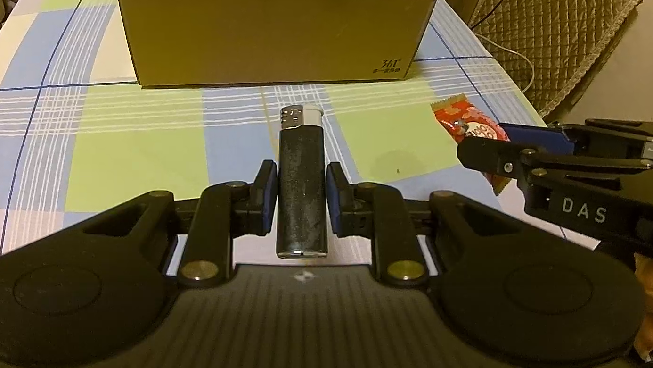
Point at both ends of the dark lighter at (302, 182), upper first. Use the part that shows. (301, 104) and (303, 259)
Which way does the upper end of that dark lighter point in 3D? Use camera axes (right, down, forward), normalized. (-0.05, -0.83, 0.56)
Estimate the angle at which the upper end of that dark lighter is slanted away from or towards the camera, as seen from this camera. away by 36 degrees
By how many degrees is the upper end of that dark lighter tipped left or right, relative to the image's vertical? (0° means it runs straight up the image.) 0 degrees
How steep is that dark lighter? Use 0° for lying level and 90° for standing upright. 6 degrees
